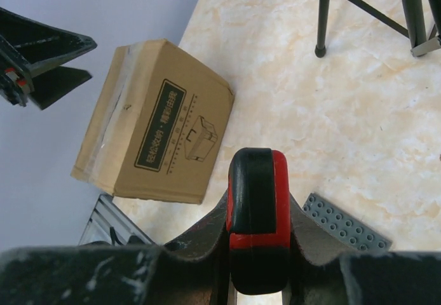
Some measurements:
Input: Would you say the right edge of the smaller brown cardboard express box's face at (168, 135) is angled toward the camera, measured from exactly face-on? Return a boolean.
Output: false
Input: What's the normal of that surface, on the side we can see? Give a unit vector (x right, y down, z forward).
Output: (0.70, 0.18, -0.69)
